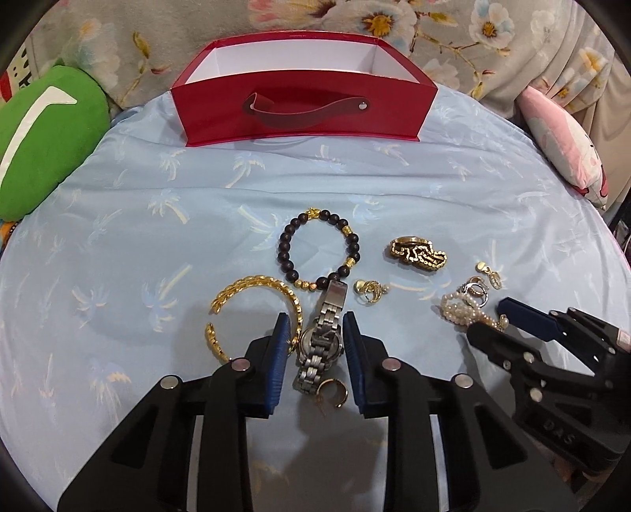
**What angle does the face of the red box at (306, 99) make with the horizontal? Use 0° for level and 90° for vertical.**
81 degrees

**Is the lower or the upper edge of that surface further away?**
lower

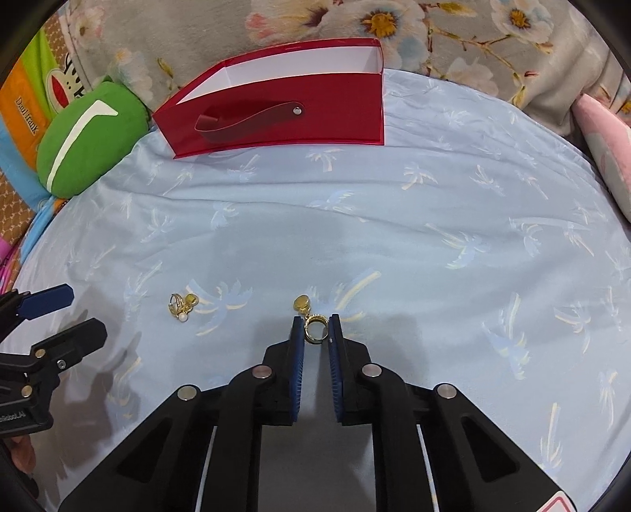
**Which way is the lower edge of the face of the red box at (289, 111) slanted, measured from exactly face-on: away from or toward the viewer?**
away

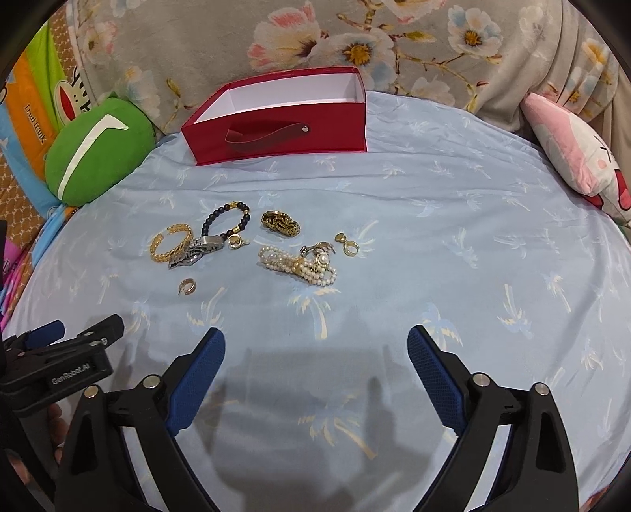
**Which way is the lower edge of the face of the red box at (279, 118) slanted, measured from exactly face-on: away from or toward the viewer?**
away

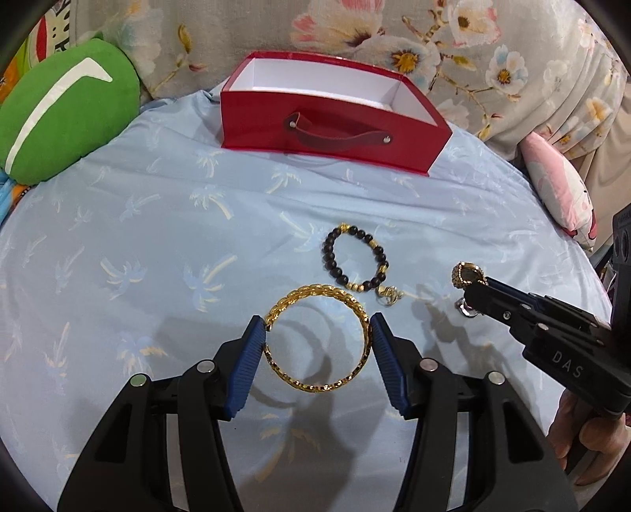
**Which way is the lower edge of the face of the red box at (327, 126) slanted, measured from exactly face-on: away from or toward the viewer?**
away

